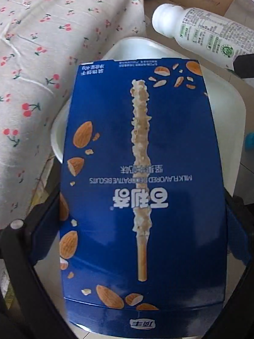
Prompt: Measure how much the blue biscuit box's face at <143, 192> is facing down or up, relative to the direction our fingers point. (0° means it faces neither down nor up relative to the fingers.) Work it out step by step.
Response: Normal (right, down, forward): (-0.10, -0.22, -0.97)
Fingers: (0.05, -0.44, 0.90)
Result: 39° up

